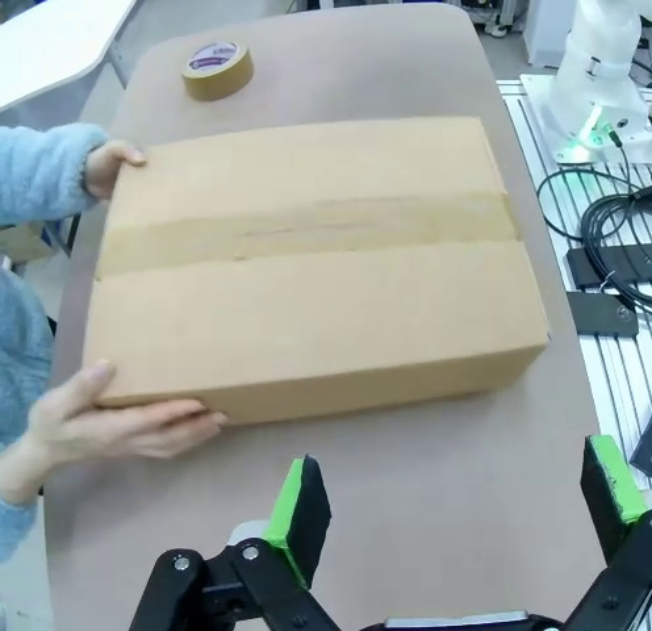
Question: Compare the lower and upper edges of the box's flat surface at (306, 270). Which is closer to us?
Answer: lower

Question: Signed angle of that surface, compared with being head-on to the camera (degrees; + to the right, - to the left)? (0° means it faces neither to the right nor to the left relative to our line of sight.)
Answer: -7

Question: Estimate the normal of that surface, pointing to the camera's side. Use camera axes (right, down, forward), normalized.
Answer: [-0.08, -0.40, -0.91]

